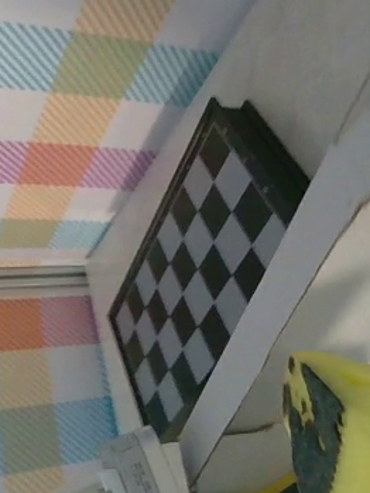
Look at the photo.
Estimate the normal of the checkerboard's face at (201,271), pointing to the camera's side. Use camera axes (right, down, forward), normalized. [-0.86, 0.02, -0.51]
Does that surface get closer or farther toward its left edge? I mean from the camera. Farther
